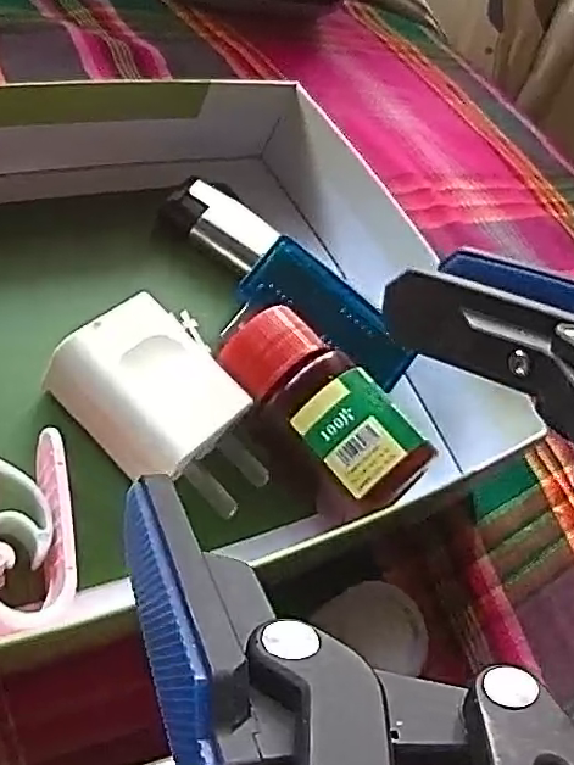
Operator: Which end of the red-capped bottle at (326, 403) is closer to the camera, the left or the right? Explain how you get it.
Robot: Ends: left (241, 321); right (408, 487)
Axis, right to left (right, down, forward): (-0.68, -0.65, 0.34)
Result: The right end
